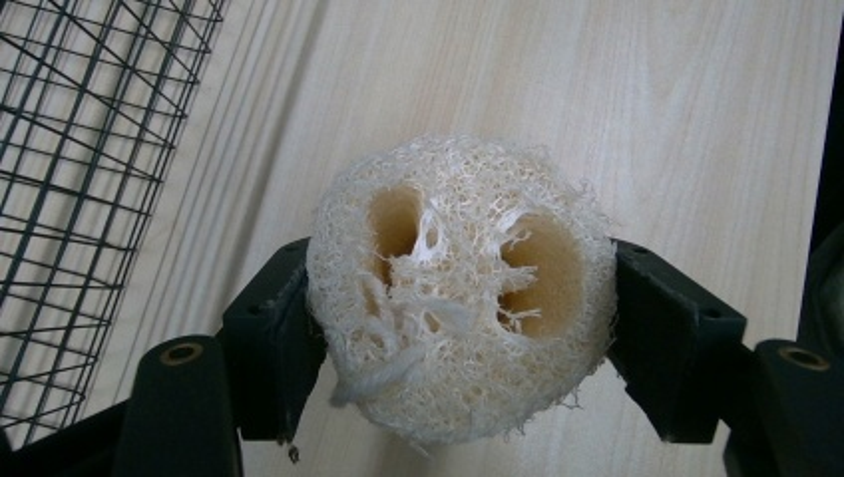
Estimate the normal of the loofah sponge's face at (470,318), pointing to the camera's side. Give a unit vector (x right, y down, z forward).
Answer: [0.10, -0.24, -0.97]
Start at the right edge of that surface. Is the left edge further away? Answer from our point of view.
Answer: no
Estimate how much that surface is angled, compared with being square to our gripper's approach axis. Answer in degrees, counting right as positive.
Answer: 6
